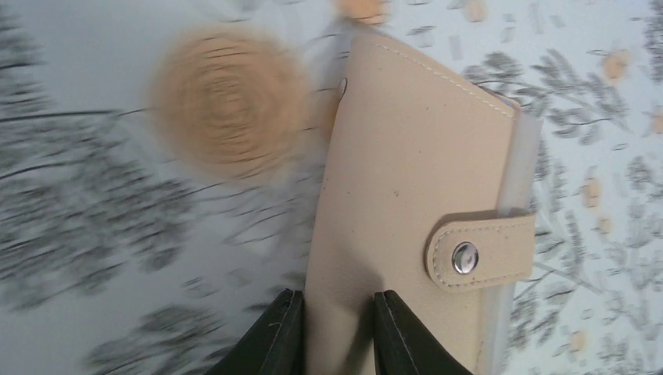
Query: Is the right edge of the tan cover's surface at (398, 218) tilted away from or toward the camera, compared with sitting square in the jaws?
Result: away
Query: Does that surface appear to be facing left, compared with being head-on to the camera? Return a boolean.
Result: false
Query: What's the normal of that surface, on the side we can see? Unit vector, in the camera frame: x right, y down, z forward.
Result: [0.27, -0.01, -0.96]
